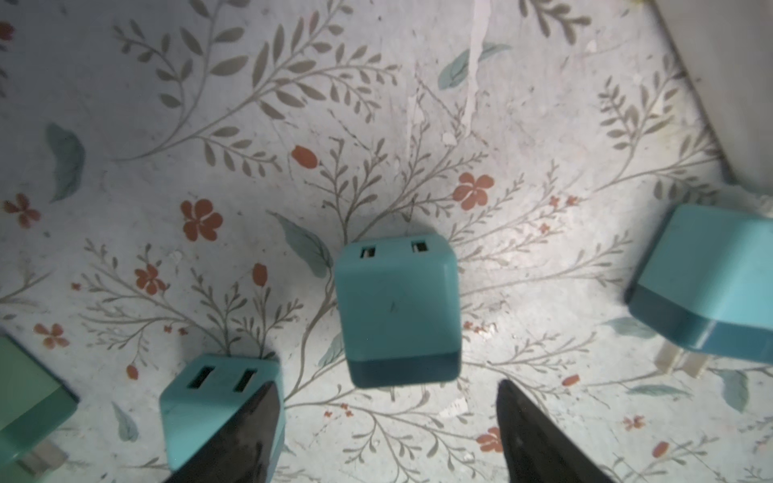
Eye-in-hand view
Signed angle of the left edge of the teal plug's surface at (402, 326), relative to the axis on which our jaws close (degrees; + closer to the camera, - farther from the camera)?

-2

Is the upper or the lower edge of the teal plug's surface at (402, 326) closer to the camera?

upper

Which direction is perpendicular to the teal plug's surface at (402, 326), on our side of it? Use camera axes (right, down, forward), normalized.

(-0.03, 0.30, -0.95)

